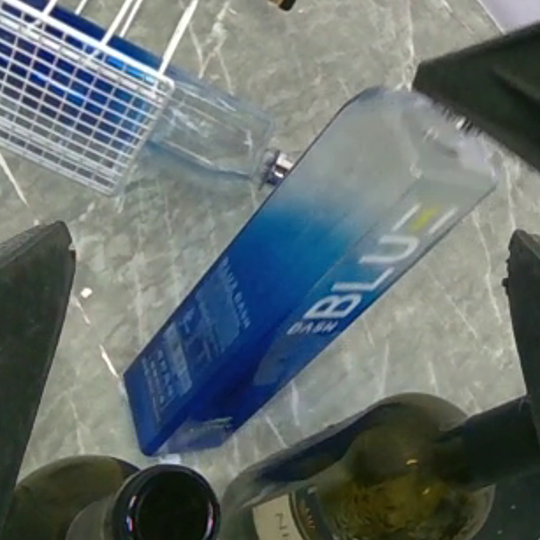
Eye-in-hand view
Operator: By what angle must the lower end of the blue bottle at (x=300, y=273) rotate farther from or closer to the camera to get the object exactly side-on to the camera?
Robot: Turn it 42 degrees closer to the camera
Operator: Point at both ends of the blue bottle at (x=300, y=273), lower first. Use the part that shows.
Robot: (x=141, y=447) and (x=448, y=110)
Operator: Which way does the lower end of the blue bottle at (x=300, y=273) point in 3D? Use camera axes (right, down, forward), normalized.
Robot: x=-0.51, y=0.58, z=0.64
